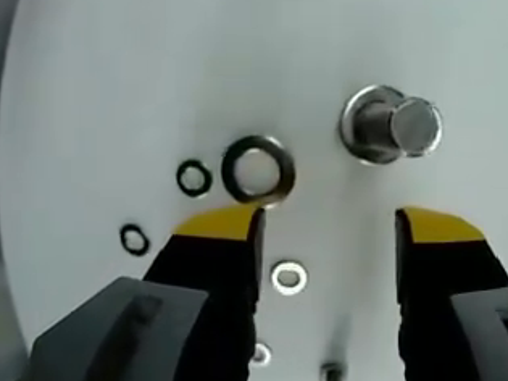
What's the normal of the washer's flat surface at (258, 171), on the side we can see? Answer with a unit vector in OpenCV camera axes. [-0.14, 0.20, -0.97]
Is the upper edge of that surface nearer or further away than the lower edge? nearer
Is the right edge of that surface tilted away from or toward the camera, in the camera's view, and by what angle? 8 degrees toward the camera
